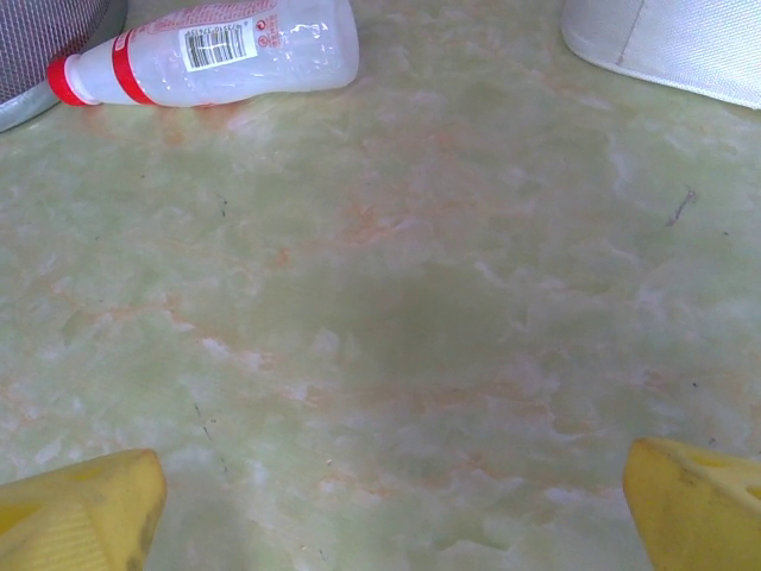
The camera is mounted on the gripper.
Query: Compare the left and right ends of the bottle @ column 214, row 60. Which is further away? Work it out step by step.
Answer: Ends: right column 358, row 48; left column 45, row 74
Axis, left to right (right, down, forward): [0.99, -0.01, -0.15]
Result: Left.
